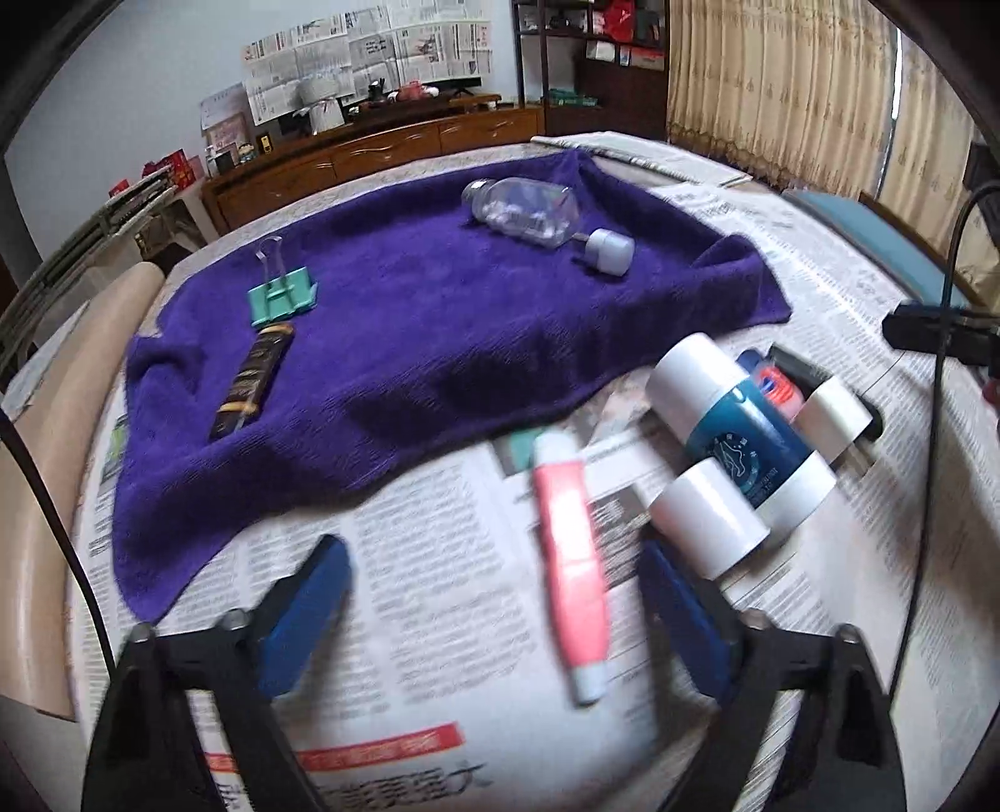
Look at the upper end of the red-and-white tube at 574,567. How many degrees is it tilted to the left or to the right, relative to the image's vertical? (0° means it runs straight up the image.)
Left by 9°.
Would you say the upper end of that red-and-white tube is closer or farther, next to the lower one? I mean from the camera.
Farther.
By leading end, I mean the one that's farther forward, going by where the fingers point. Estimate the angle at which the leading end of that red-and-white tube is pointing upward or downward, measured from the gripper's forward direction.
Up by 40°.
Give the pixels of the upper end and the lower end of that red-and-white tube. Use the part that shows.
550,429 and 591,703
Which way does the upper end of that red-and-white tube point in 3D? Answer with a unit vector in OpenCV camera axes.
[-0.08, -0.78, 0.62]
